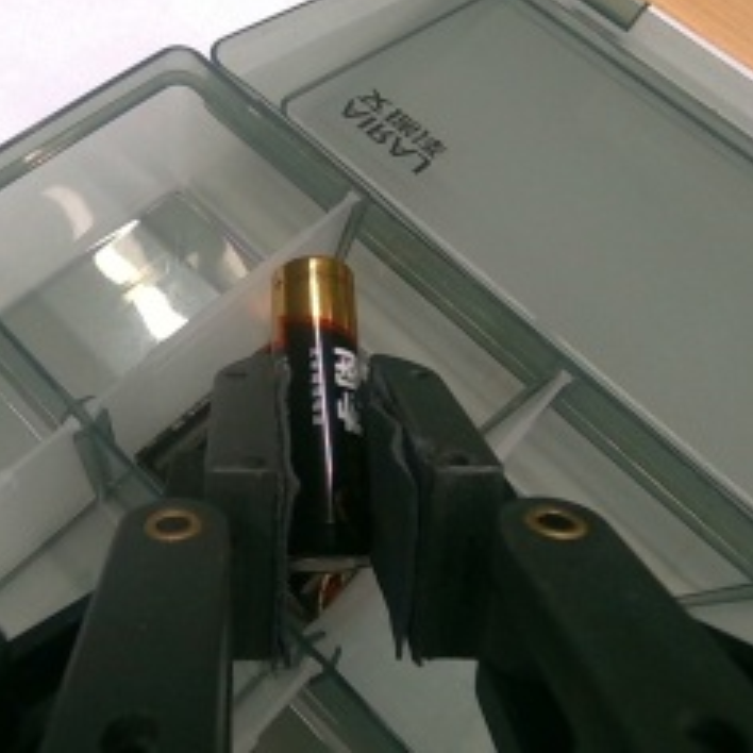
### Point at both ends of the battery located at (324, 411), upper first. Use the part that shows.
(314, 256) and (333, 569)

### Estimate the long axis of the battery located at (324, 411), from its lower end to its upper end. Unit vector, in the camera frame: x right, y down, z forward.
(-0.08, -0.94, 0.34)

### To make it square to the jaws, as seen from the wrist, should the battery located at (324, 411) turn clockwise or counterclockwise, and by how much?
Turn it 2° clockwise

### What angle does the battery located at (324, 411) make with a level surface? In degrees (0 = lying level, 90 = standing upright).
3°

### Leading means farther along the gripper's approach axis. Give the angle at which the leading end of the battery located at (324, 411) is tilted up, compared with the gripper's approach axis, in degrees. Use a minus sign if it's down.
51

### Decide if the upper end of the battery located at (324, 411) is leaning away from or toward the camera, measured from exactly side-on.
Away

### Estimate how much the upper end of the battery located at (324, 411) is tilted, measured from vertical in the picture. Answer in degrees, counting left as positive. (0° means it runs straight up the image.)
3

